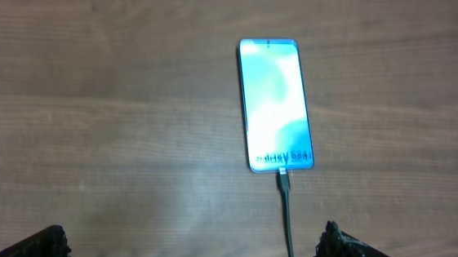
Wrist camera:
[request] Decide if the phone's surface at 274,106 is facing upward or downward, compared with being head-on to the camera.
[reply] upward
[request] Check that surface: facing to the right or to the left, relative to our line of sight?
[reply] to the right
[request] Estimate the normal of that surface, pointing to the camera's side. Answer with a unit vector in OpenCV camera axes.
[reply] x=0.20, y=-0.26, z=-0.94
